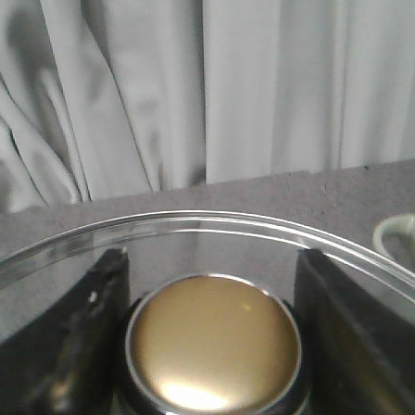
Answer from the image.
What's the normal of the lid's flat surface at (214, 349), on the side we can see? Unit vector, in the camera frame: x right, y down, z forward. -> [0.01, -0.78, -0.63]
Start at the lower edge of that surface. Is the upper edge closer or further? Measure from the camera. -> Further.
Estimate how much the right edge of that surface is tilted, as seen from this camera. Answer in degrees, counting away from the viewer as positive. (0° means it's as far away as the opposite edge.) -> 2
